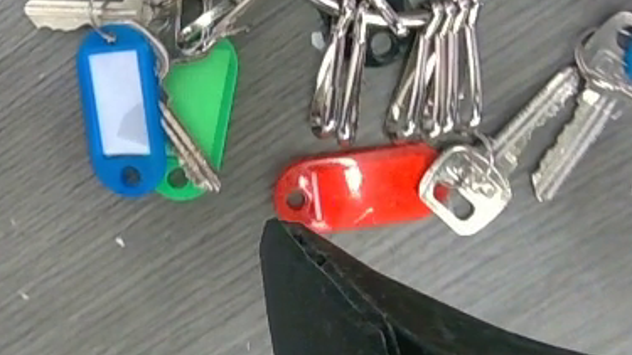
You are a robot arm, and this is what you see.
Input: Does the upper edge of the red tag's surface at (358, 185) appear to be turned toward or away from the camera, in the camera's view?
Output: Toward the camera
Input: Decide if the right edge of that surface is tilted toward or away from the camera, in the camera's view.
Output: Away from the camera
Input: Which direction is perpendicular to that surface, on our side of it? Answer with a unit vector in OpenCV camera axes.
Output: [0.16, 0.16, -0.97]
